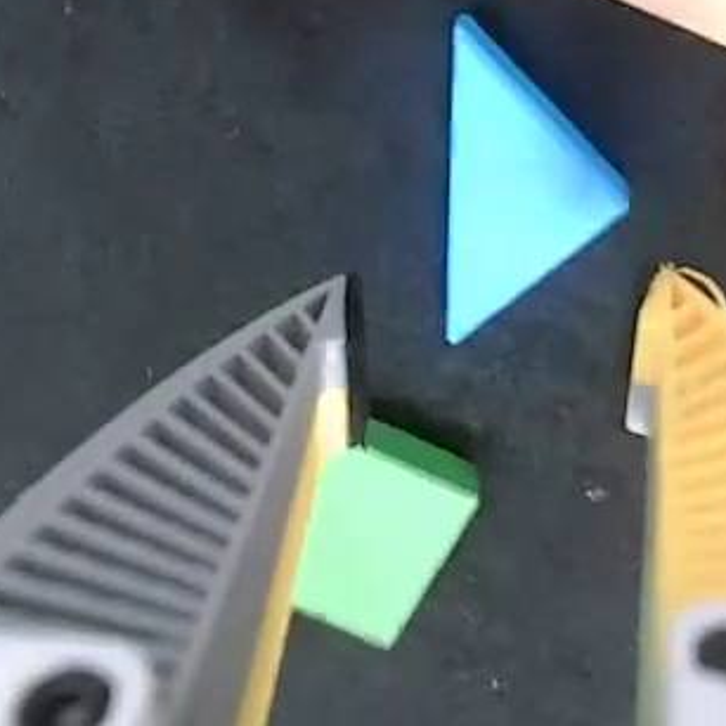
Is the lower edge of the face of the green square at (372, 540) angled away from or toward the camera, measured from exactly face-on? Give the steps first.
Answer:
Normal (right, down, forward): (-0.15, 0.58, -0.80)
Result: Away from the camera
